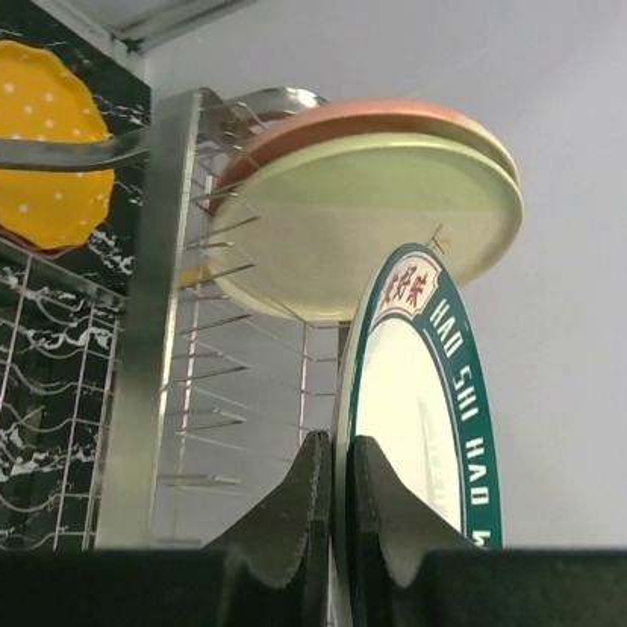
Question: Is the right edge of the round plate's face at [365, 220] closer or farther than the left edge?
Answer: Farther.

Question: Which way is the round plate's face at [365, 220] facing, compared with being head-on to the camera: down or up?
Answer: Down.

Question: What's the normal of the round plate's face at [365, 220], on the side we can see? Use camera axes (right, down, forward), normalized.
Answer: (0.15, 0.88, -0.45)

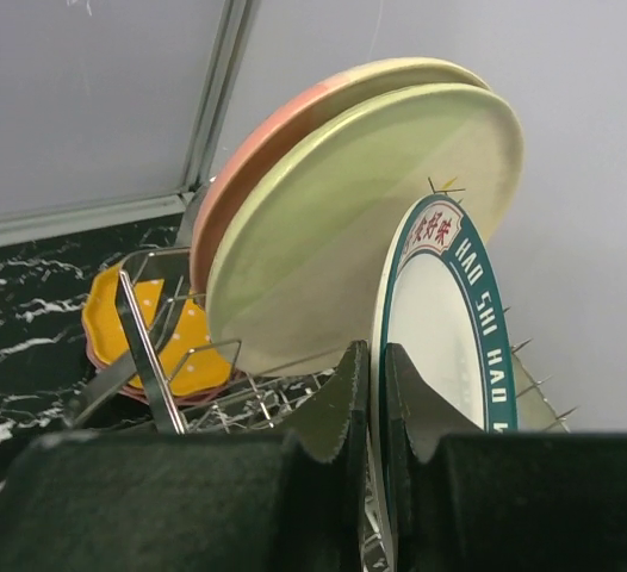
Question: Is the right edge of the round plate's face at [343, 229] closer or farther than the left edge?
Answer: Farther.

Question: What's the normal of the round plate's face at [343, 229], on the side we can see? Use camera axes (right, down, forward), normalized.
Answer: (0.50, 0.66, -0.56)

